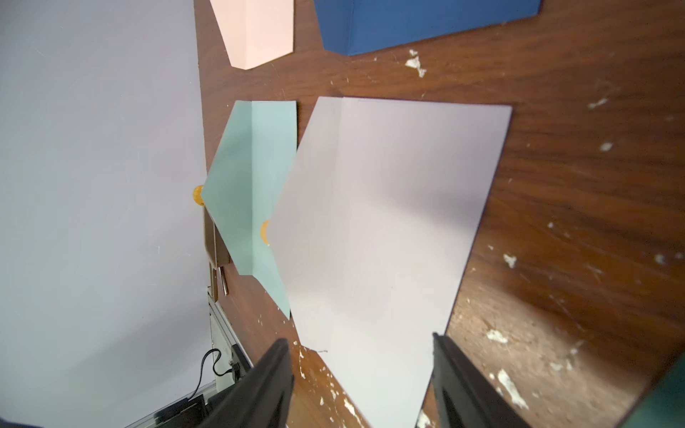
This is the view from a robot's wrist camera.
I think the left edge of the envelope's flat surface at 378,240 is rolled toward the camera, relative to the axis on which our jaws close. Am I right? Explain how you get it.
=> Normal (right, down, forward): x=-0.74, y=0.07, z=-0.66
Line between the fingertips: x=1.00, y=0.01, z=-0.05
Result: No.
